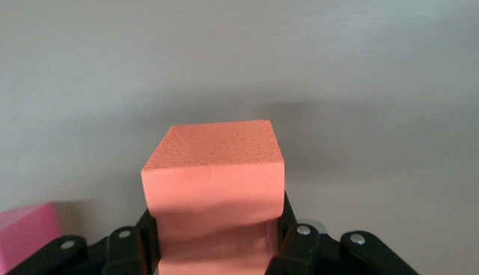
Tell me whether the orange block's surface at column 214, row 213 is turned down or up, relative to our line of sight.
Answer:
Down
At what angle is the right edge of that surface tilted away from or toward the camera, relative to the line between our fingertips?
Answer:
0 degrees
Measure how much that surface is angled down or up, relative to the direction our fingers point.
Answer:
5 degrees down
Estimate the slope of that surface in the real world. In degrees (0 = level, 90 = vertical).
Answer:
9 degrees
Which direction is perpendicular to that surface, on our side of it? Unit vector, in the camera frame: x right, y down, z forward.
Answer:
[0.00, 0.34, -0.94]
